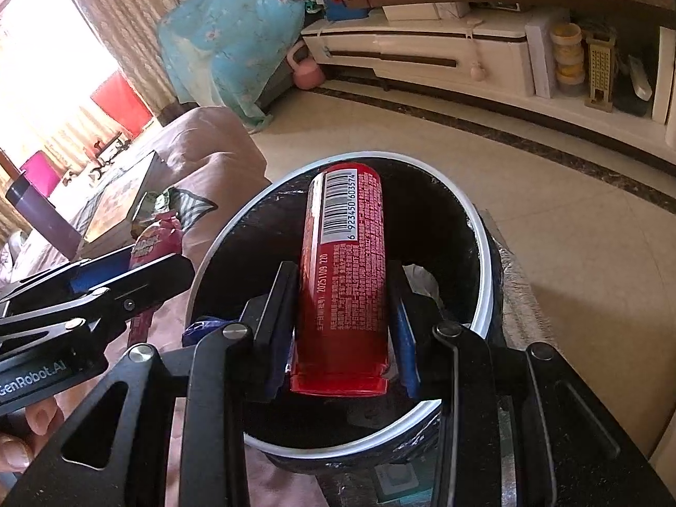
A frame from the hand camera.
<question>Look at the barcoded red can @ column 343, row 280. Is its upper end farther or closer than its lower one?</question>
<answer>Farther.</answer>
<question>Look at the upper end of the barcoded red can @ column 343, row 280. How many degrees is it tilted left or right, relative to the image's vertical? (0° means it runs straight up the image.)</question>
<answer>Right by 2 deg.</answer>
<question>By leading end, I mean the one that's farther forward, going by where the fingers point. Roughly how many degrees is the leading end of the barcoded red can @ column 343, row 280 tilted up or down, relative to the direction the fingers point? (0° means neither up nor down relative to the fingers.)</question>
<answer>Up by 37 deg.</answer>
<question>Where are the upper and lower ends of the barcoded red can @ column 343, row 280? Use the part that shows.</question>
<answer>column 347, row 162 and column 339, row 396</answer>
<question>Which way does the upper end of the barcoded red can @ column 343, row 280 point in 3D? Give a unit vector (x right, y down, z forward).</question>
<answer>(0.04, -0.90, 0.44)</answer>
